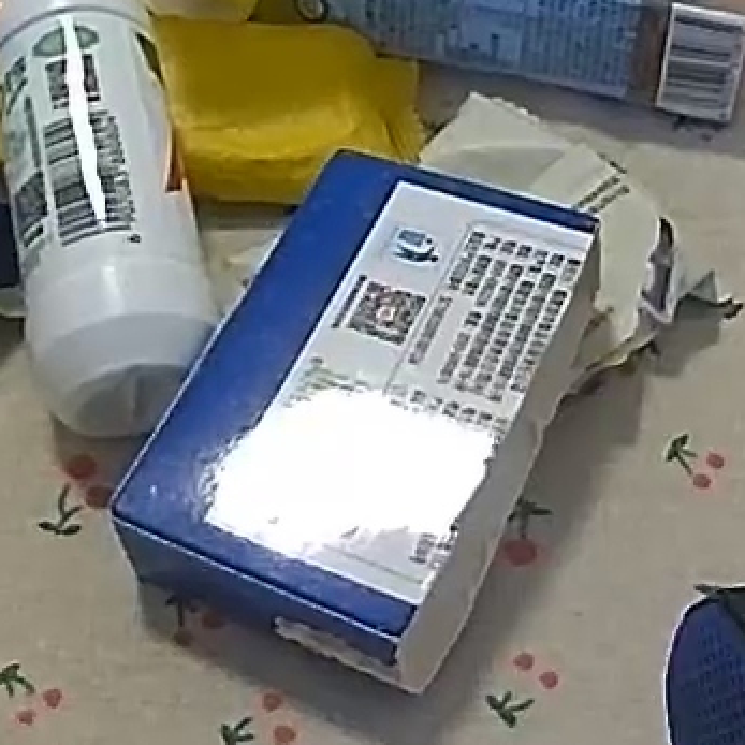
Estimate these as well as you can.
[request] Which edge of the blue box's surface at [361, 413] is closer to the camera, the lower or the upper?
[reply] the lower edge
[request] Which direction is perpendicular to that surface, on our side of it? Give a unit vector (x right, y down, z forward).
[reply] x=-0.08, y=-0.56, z=-0.83
